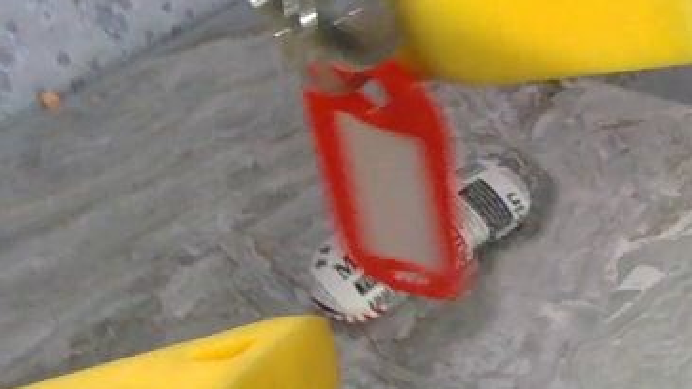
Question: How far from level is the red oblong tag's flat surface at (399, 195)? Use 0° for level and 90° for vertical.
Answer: 86 deg

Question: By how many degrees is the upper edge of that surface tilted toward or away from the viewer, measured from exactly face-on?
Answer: 37 deg toward the viewer

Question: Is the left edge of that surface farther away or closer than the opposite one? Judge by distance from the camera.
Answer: farther away

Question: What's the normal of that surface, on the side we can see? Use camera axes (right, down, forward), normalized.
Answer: (-0.39, 0.56, -0.73)

